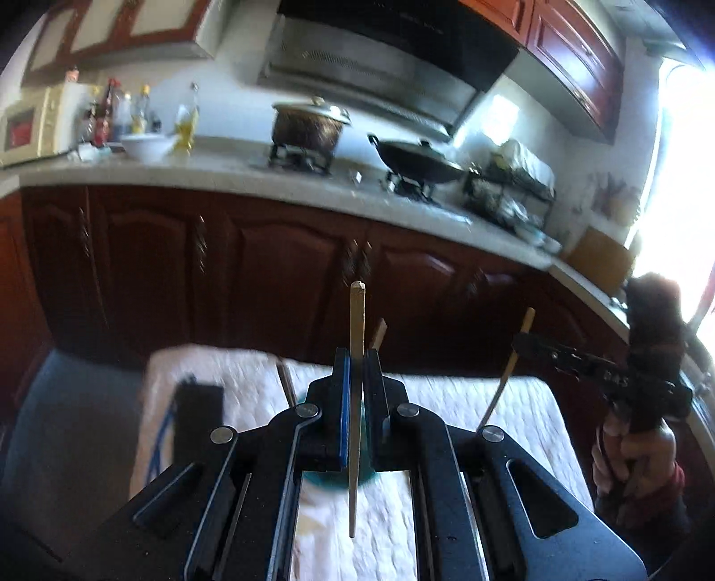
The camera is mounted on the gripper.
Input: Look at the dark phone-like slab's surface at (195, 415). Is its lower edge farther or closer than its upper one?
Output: Closer.
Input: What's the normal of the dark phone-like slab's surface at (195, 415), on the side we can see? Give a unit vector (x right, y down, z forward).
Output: (0.31, -0.73, -0.61)
